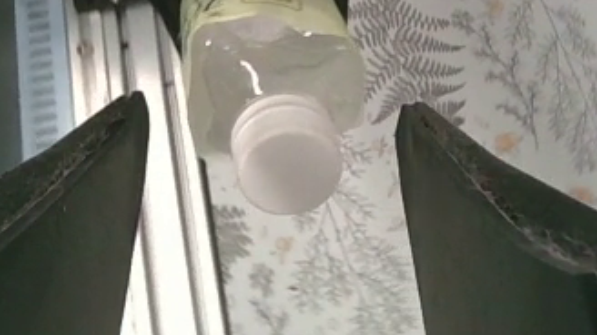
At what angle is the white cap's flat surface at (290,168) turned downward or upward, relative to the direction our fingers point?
up by 27°
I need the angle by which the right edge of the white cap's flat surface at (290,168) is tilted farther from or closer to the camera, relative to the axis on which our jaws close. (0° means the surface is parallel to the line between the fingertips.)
farther by 7°
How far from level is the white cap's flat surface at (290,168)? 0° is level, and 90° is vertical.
46°
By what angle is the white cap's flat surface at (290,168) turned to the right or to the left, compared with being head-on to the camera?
right by 9°
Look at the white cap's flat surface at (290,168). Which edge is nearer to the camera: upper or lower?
upper
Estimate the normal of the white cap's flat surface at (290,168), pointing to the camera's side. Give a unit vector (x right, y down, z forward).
[0.14, 0.55, -0.82]
